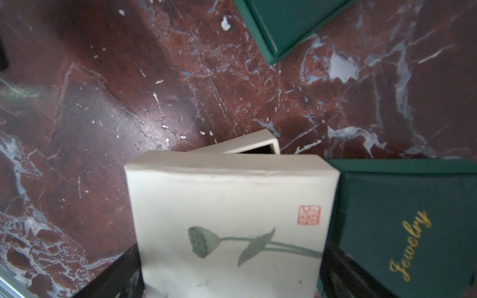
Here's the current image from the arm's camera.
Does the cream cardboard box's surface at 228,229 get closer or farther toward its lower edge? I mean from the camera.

farther

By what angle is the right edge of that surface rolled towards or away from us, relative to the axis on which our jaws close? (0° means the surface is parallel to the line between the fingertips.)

2° towards

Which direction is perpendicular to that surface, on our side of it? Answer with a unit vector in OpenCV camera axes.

(-0.01, 0.25, -0.97)

